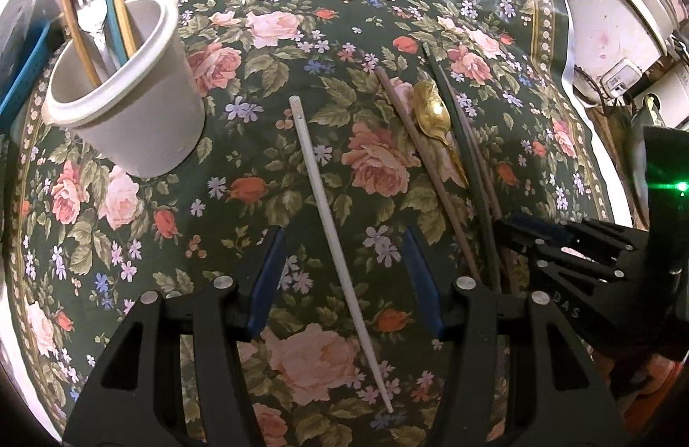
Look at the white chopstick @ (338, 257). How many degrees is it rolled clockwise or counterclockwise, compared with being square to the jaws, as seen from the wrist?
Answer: CCW by 20°.
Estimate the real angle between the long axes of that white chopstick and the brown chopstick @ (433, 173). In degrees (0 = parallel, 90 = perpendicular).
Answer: 5°.
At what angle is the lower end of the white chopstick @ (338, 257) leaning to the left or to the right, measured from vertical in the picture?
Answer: Right by 17°.
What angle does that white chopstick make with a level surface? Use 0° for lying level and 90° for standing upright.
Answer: 0°.
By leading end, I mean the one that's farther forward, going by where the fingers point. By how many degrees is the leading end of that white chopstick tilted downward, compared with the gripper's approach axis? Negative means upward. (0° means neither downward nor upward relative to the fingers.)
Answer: -55
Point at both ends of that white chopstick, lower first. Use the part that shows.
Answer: (391, 412) and (293, 95)
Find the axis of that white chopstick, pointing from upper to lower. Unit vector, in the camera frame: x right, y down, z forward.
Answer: [0.29, 0.95, -0.12]
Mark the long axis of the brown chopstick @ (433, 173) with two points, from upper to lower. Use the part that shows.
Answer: (377, 67) and (479, 283)
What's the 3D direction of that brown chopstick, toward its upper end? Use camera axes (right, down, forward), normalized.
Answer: [-0.36, -0.93, 0.09]
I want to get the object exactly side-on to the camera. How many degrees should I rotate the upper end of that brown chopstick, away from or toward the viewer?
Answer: Turn it toward the viewer by 9°.
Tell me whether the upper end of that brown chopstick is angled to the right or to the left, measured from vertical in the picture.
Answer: Left.
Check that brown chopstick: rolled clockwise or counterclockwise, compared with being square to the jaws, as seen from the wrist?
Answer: CCW.
